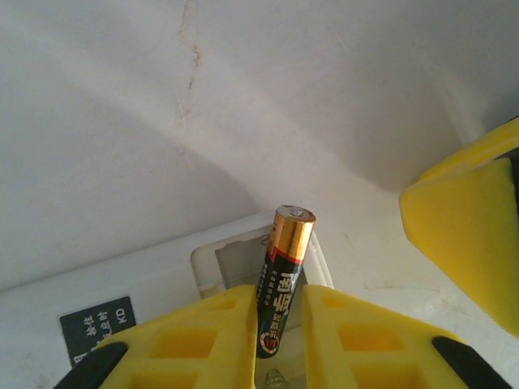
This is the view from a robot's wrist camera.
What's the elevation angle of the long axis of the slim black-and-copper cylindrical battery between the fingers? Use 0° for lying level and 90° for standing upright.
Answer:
18 degrees.
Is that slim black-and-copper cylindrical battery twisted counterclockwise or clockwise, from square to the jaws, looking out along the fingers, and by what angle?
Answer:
12 degrees clockwise.
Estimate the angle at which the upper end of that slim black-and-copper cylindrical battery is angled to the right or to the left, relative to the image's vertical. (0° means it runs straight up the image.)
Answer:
12 degrees to the right.
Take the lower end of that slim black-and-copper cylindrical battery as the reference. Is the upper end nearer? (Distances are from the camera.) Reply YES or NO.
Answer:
YES
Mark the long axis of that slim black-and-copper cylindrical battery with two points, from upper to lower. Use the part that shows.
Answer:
(296, 206) and (262, 358)
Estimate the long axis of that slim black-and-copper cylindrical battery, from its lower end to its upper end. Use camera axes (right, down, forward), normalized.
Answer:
x=0.18, y=-0.94, z=-0.30
